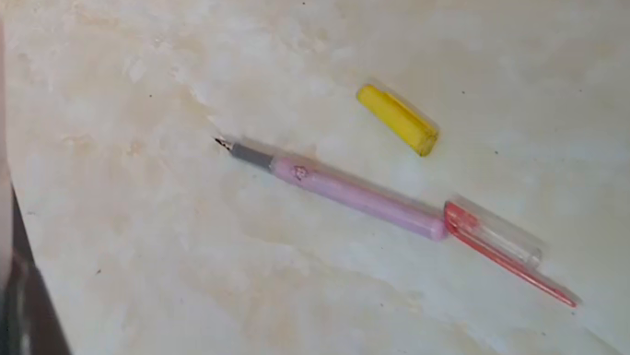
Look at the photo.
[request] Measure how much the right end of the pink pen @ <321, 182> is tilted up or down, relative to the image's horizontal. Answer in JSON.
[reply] {"direction": "down", "degrees": 21}
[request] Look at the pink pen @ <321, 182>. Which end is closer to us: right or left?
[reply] The right end
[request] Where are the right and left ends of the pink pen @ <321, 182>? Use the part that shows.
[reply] <447, 231> and <215, 141>
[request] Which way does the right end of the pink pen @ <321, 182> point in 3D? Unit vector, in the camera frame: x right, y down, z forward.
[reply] (0.86, 0.28, -0.42)
